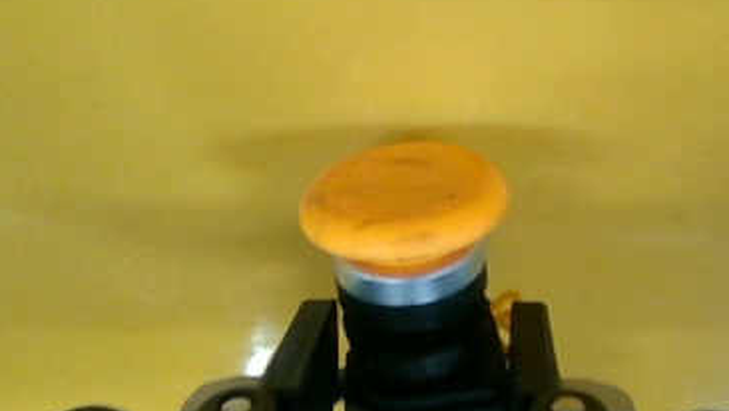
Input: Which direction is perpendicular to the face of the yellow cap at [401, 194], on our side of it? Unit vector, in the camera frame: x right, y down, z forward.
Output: [-0.11, -0.79, -0.60]
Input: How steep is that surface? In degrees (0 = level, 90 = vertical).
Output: 83 degrees.
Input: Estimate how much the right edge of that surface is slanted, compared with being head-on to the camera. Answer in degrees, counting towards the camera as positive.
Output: 8
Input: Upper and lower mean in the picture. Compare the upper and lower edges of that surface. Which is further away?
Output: Upper.
